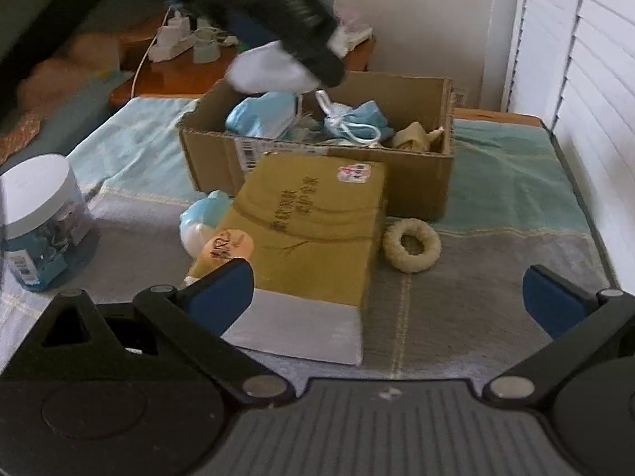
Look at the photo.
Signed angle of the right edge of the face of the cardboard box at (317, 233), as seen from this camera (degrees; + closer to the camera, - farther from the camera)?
4
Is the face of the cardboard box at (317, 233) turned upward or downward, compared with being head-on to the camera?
upward
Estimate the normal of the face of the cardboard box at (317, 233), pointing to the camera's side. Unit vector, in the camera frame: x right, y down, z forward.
x=-0.04, y=-0.72, z=-0.69
